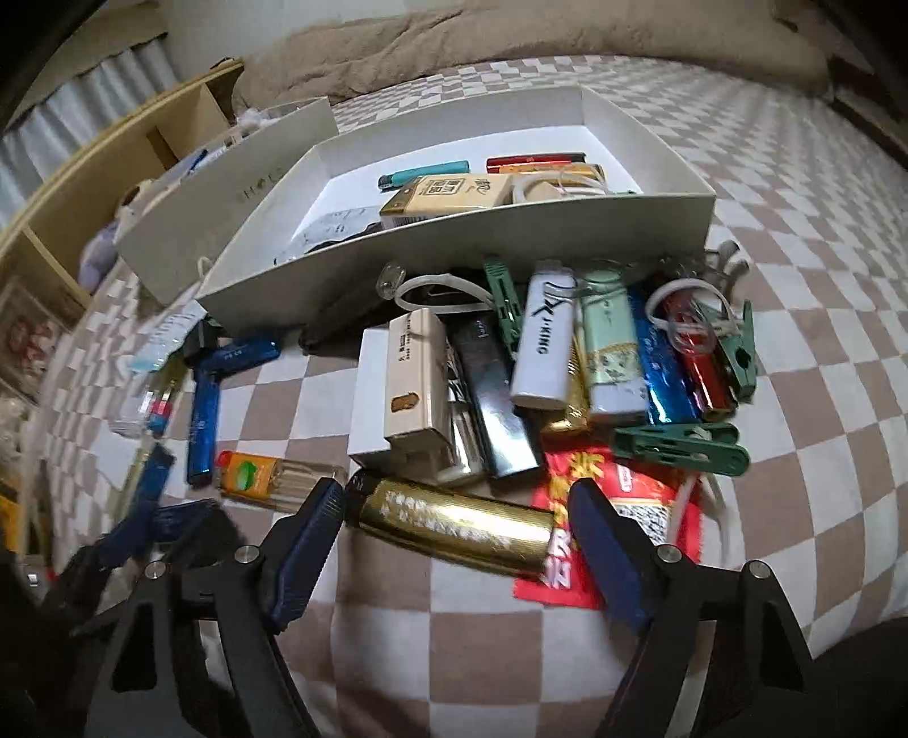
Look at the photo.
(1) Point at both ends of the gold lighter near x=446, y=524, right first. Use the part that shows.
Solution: x=548, y=550 and x=345, y=490
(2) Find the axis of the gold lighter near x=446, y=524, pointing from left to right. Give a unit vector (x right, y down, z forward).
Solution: (0.92, 0.12, -0.38)
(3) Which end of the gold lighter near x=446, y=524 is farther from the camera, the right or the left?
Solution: The left end.
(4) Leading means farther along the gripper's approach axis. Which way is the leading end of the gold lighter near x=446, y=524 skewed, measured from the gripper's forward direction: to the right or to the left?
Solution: To the left.
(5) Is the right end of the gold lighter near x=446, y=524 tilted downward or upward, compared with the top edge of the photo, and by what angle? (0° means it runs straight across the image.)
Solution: Downward by 17 deg.
